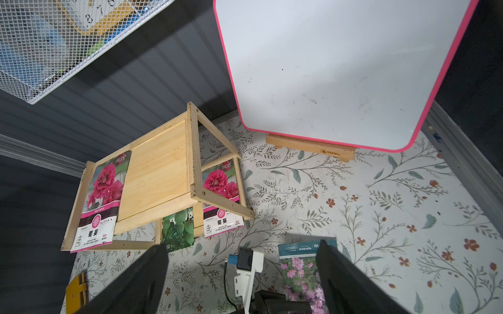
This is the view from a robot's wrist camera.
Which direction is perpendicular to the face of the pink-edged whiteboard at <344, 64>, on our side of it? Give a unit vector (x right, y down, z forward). (-0.48, 0.62, -0.61)
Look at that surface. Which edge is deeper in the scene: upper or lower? Lower
